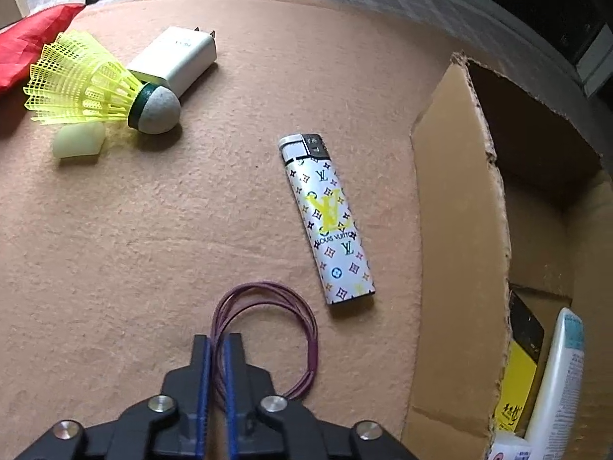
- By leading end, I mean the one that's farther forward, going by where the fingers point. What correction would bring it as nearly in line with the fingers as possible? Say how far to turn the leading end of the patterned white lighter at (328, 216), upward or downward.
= turn it 61° downward
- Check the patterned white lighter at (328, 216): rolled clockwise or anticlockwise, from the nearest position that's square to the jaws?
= anticlockwise
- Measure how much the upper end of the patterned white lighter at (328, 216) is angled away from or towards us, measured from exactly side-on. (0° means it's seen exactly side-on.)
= 19° away from us
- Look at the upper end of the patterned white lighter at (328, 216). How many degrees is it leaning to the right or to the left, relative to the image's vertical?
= 19° to the left
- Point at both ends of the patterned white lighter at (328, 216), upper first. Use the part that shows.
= (296, 132) and (353, 301)
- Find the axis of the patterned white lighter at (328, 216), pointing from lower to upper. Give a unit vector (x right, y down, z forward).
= (-0.28, -0.92, 0.28)
